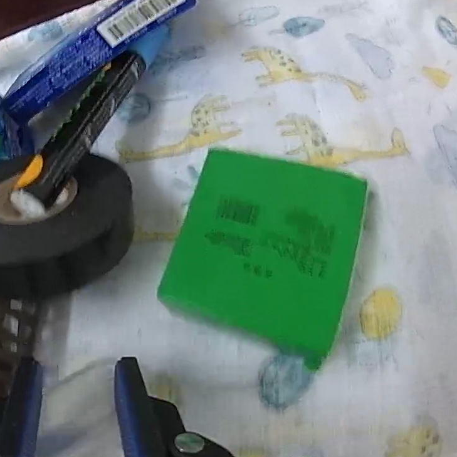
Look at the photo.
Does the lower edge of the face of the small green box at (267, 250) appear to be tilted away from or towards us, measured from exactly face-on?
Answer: Towards us.
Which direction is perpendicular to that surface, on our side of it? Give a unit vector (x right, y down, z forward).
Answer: (-0.15, -0.41, -0.90)
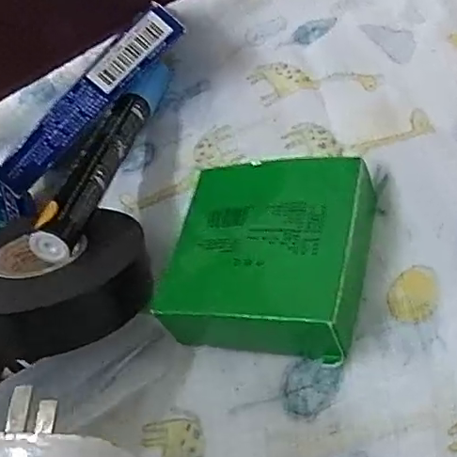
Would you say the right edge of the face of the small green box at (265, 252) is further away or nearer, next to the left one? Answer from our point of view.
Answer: Nearer.
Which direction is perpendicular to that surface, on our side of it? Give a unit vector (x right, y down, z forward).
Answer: (-0.41, -0.58, -0.70)
